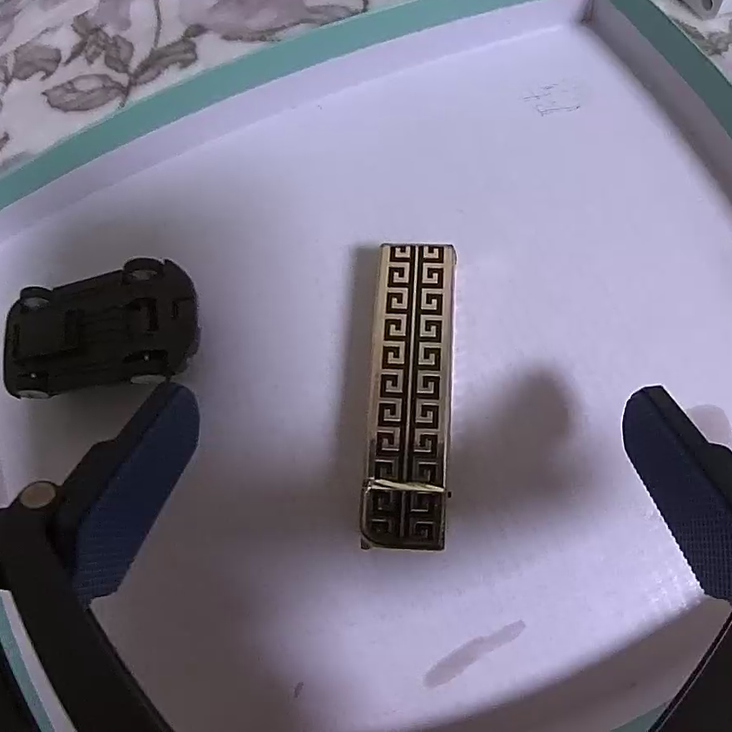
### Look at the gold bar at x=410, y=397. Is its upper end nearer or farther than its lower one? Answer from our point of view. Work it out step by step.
Ends: upper x=416, y=243; lower x=403, y=549
Axis, lower to upper (right, down, forward): (0.07, -0.97, 0.23)
Result: farther

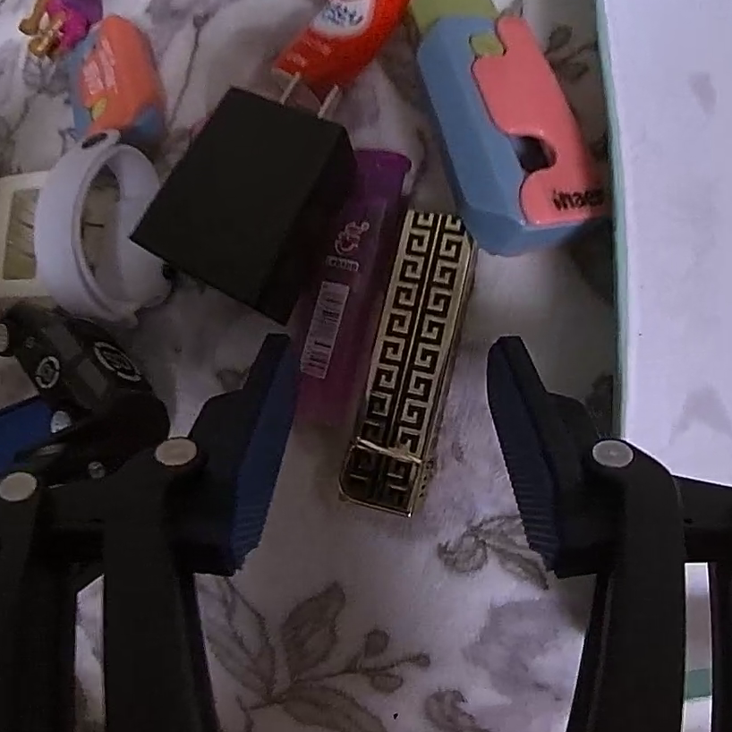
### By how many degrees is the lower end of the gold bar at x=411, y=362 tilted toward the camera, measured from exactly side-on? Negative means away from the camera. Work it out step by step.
Ends: lower x=377, y=509; upper x=442, y=213
Axis, upper to lower (right, down, forward): (-0.22, 0.97, -0.02)
Result: 3

